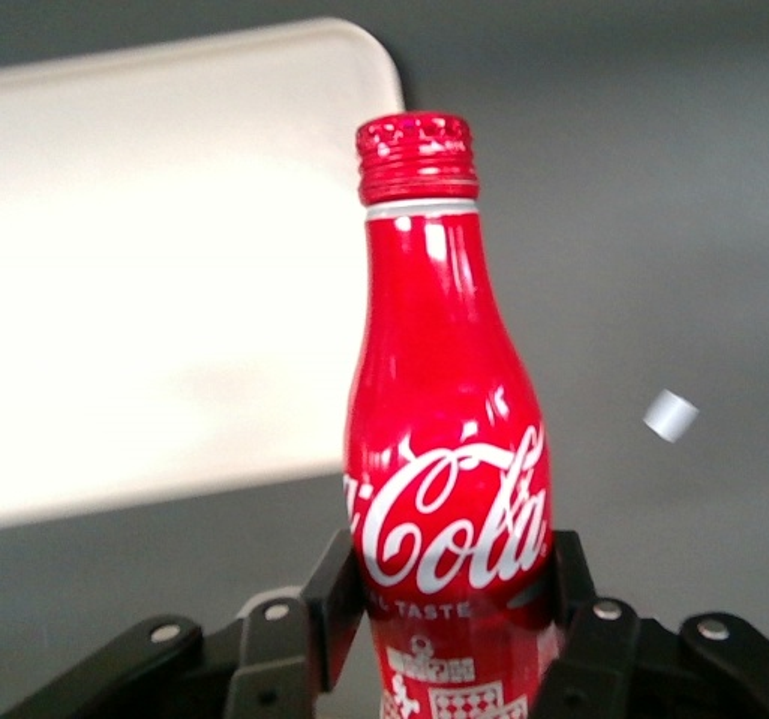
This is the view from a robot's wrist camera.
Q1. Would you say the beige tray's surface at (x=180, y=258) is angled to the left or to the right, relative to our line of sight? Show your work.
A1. Normal (right, down, forward): [-0.13, 0.23, -0.96]
Result: to the left

